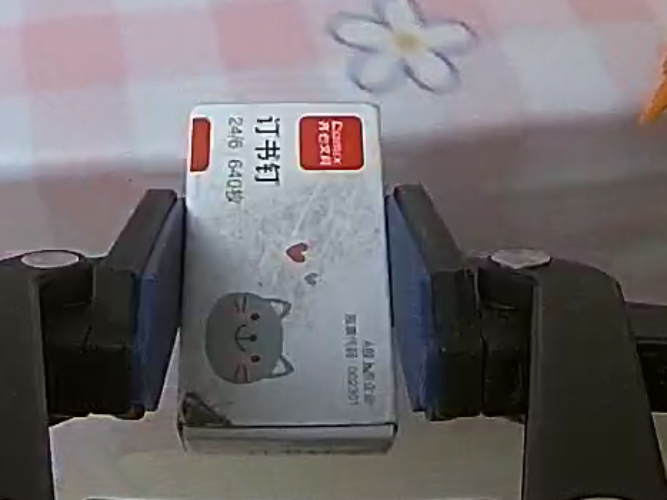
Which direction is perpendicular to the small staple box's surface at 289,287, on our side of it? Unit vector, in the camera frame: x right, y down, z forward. x=0.00, y=-0.41, z=-0.91
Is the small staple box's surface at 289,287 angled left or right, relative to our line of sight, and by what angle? Left by 2 degrees.
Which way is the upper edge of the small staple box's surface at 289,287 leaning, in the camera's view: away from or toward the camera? Away from the camera.
